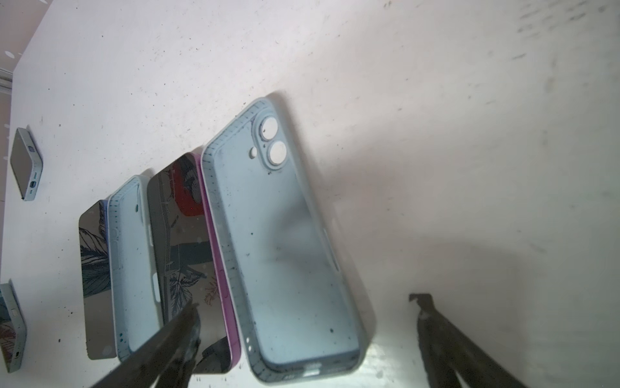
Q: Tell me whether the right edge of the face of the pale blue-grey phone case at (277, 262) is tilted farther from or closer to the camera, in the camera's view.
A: closer to the camera
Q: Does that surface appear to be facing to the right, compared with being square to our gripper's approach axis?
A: no
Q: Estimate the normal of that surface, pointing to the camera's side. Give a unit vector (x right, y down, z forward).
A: x=-0.45, y=-0.06, z=-0.89
